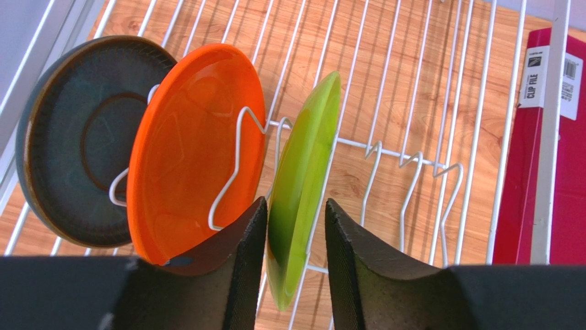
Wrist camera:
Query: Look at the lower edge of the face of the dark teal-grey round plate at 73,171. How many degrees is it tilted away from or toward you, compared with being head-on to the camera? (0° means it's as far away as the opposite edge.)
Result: 2° away from me.
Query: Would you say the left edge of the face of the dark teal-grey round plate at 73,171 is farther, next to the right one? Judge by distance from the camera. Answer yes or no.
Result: No.
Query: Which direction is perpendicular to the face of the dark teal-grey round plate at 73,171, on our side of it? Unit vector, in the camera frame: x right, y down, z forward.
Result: x=0.94, y=0.03, z=-0.33
